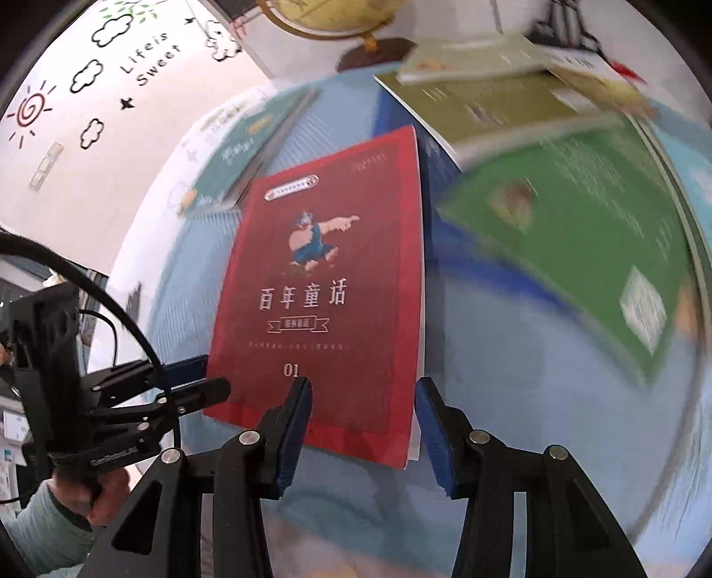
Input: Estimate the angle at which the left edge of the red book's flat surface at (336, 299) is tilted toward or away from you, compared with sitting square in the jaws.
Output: away from me by 25 deg
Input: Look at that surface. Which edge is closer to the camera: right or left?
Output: the right edge
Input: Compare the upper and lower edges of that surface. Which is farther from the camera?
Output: the upper edge
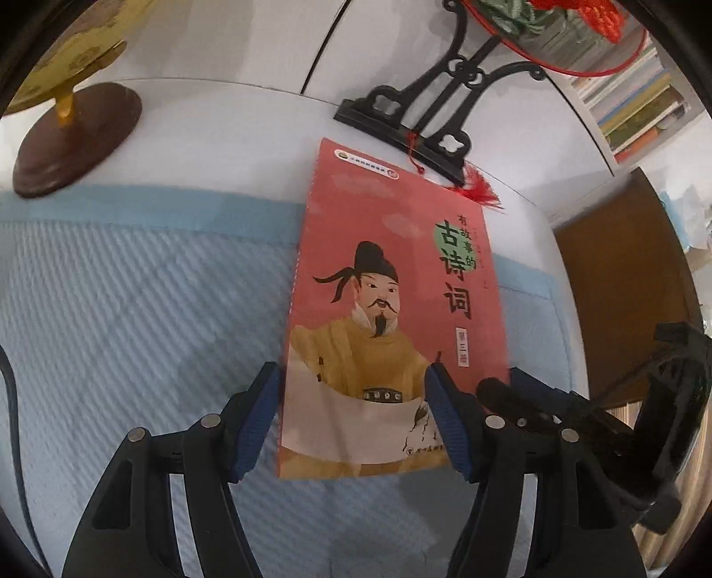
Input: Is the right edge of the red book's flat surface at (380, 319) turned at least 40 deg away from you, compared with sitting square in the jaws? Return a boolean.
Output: false
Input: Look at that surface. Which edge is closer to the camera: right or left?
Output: the left edge
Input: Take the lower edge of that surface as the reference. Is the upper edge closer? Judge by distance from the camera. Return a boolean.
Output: false
